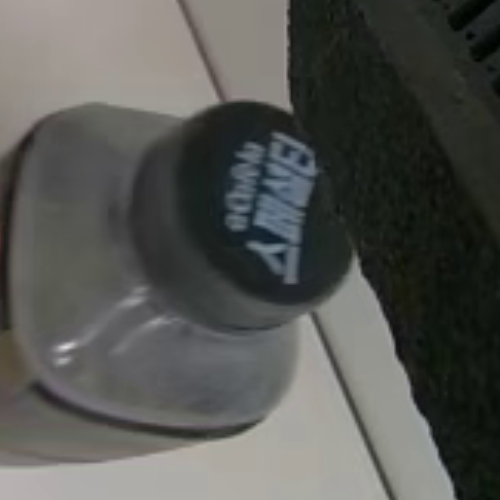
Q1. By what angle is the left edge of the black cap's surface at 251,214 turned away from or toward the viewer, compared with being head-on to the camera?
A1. 23° toward.

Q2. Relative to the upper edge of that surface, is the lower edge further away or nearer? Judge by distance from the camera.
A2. Nearer.

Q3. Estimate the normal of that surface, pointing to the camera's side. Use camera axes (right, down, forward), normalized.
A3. x=0.38, y=-0.19, z=-0.90

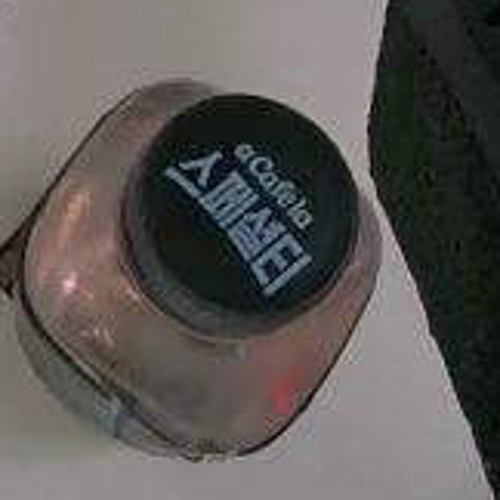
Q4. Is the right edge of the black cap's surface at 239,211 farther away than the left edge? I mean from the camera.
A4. Yes.

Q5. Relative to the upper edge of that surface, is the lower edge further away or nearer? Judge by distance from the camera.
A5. Nearer.

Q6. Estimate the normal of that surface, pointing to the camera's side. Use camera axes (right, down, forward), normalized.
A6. x=0.20, y=-0.19, z=-0.96

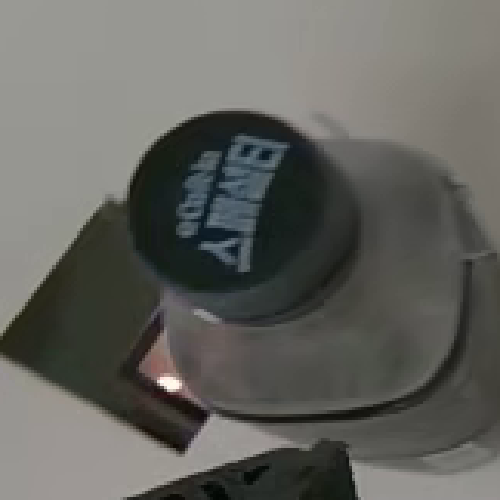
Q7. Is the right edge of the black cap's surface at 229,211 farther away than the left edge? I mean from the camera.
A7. No.

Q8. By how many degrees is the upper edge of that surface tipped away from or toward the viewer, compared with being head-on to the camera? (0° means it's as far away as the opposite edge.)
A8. 20° away.

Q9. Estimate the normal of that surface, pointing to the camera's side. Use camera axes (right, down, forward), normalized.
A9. x=-0.34, y=-0.29, z=-0.89

